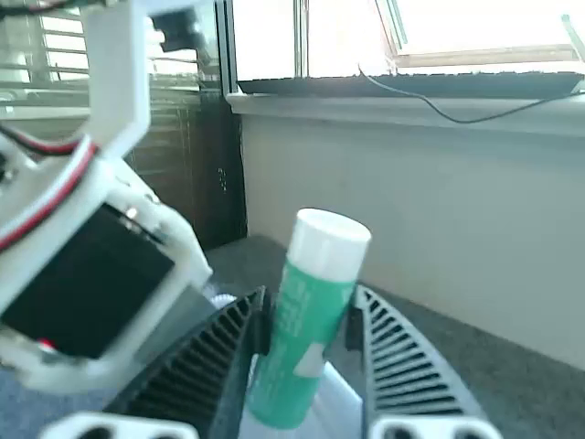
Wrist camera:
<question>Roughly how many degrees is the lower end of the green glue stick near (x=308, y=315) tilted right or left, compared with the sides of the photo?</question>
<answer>18° left</answer>
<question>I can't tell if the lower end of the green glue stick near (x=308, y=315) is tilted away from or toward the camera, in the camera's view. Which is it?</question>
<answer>away</answer>
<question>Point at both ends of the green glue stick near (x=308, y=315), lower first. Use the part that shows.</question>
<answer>(x=271, y=427) and (x=341, y=215)</answer>
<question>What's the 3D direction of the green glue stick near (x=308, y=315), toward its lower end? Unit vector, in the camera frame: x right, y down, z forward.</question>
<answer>[-0.27, 0.91, 0.31]</answer>
